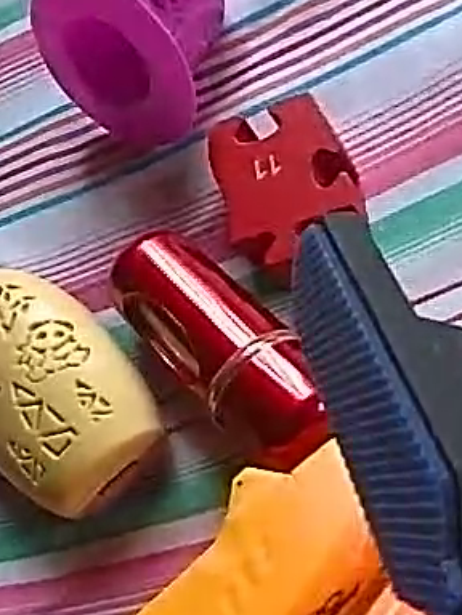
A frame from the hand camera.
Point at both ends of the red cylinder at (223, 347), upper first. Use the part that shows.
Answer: (134, 242) and (313, 450)
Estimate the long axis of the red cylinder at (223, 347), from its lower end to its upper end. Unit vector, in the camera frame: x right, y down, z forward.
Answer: [-0.55, -0.62, 0.57]
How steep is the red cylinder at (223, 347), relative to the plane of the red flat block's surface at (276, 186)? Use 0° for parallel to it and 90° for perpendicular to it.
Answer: 3 degrees
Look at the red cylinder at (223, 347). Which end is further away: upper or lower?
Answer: The upper end
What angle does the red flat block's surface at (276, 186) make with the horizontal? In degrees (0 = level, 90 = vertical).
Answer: 1 degree
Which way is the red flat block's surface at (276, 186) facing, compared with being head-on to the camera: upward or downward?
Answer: Upward
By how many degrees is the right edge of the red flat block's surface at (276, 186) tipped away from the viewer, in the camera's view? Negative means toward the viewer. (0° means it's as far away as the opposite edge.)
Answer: -24
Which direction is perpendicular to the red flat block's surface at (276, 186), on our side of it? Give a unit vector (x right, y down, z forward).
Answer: [-0.39, -0.36, -0.85]
